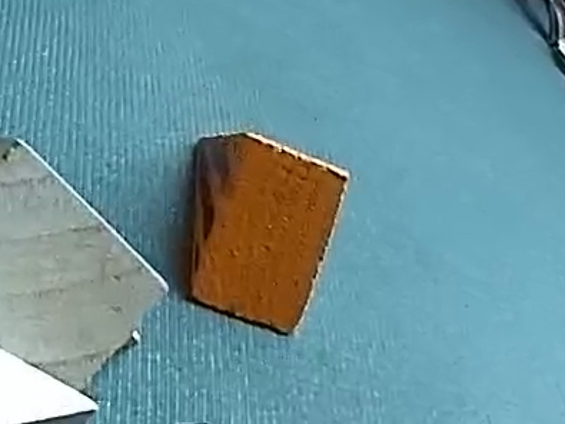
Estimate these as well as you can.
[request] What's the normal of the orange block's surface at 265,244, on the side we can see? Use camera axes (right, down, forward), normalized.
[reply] [0.37, 0.05, -0.93]
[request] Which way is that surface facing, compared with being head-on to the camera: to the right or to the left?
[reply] To the right.
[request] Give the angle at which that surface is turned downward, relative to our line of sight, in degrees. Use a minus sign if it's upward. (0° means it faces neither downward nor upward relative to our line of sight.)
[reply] 5
